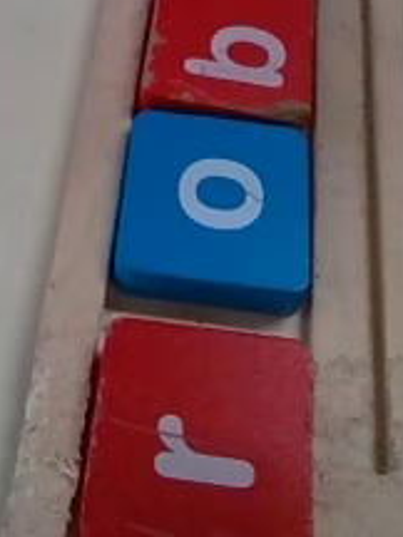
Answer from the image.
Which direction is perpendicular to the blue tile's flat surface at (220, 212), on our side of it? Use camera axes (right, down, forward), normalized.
[0.08, -0.44, -0.89]

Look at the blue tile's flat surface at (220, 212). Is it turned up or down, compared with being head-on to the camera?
up

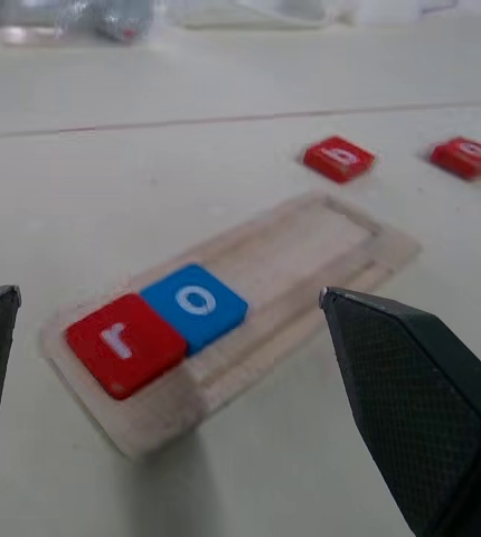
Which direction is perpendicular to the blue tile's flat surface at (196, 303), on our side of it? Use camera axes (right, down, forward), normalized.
[0.28, -0.67, -0.69]

